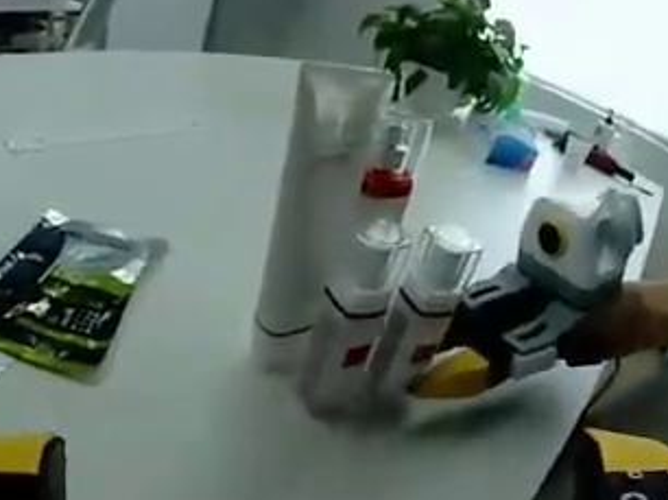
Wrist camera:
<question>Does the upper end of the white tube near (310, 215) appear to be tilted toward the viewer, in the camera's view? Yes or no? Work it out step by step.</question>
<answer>Ends: upper (349, 62); lower (272, 369)
Axis, lower to upper (right, down, forward): (0.24, -0.84, -0.48)
Result: Yes.</answer>
